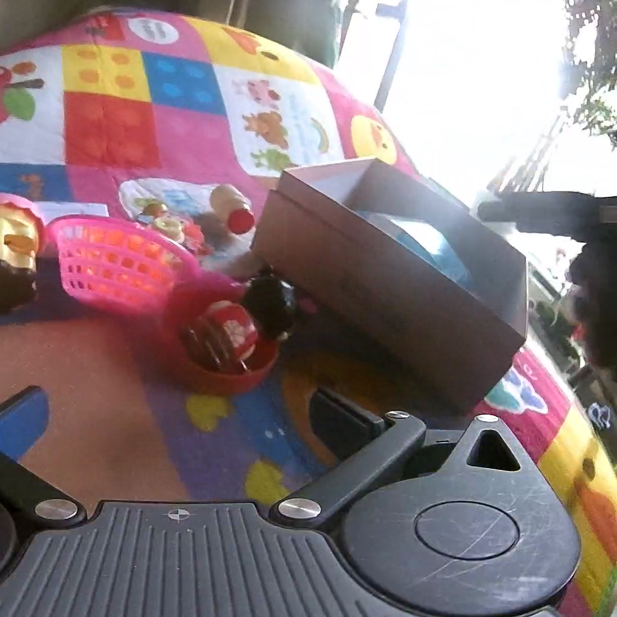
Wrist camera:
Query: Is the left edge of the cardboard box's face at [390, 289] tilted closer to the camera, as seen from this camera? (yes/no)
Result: No.
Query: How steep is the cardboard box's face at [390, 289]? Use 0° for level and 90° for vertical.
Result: 87 degrees.
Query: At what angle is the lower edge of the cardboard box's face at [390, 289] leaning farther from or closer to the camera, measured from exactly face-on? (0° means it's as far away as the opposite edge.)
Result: 20 degrees farther from the camera.
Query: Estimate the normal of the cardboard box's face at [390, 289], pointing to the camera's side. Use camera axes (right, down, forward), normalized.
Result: [-0.47, 0.35, -0.81]
